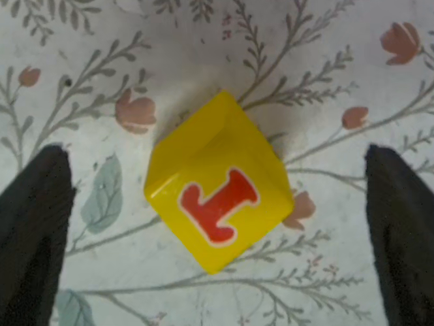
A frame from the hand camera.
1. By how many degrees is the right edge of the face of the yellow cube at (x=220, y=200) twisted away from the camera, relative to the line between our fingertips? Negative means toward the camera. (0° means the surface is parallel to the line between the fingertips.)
3
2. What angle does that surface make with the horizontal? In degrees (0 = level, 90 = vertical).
2 deg
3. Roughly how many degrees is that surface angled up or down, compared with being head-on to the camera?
down by 35 deg
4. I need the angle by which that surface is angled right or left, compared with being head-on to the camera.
right by 4 deg
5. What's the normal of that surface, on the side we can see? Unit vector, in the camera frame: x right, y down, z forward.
x=0.04, y=0.52, z=-0.85
